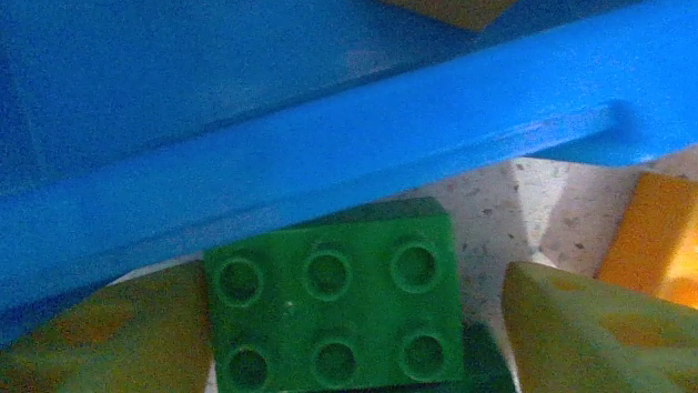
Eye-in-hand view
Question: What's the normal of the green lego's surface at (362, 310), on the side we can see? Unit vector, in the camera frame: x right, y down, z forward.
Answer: x=-0.02, y=0.17, z=-0.99

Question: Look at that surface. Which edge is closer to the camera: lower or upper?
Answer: upper

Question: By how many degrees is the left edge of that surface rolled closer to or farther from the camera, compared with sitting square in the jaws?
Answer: 1 degree closer

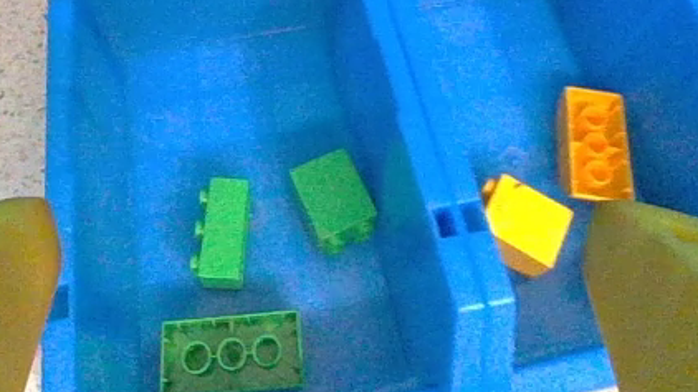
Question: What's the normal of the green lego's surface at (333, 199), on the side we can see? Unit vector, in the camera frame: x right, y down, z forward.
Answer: x=0.05, y=-0.25, z=-0.97

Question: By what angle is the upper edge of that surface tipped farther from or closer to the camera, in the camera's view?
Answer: 14 degrees farther

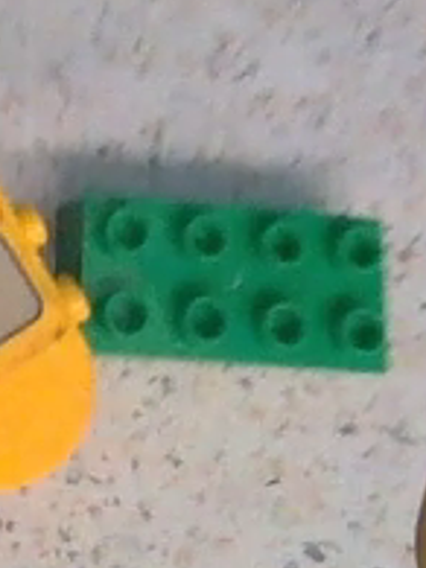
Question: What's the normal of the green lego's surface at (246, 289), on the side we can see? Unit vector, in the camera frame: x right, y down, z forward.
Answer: x=0.40, y=-0.13, z=-0.91

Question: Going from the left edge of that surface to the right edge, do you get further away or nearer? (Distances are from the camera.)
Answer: further away

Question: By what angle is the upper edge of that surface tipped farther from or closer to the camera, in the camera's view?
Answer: 8 degrees farther

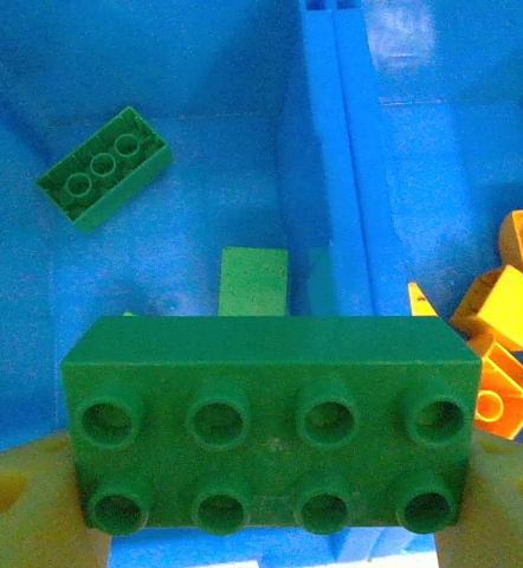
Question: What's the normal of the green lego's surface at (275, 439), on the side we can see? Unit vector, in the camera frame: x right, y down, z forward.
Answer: x=0.01, y=0.33, z=-0.95

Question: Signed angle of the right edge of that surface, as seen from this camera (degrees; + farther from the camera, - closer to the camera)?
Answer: 3

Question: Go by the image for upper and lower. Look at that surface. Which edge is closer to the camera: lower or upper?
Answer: upper

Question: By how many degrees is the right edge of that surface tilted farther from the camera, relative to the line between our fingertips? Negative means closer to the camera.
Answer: 2

